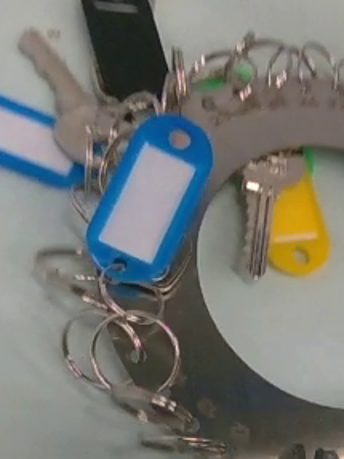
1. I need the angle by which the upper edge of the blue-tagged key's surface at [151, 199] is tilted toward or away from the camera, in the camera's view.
away from the camera by 29°
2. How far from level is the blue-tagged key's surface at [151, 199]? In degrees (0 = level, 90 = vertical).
3°
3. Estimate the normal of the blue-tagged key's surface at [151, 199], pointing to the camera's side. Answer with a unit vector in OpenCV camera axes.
x=0.08, y=-0.45, z=-0.89
